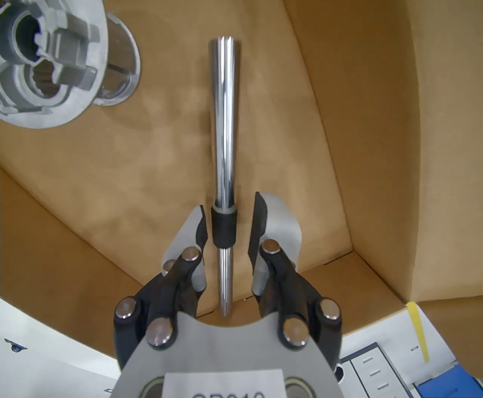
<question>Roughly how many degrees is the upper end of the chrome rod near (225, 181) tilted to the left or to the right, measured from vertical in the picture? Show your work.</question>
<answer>Ends: upper (225, 36); lower (224, 316)
Result: 0°.</answer>
